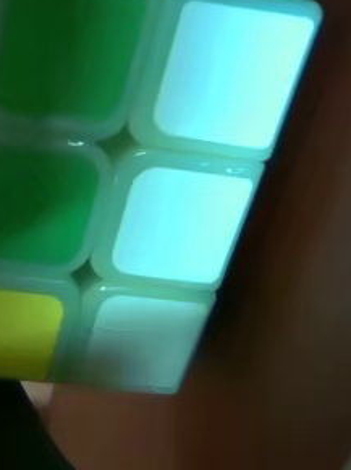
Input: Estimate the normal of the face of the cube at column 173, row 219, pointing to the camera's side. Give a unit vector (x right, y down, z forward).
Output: (0.37, 0.43, -0.82)
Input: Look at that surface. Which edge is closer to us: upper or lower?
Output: upper
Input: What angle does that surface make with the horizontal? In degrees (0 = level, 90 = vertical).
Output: 3 degrees
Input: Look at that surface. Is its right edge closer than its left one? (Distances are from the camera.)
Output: no
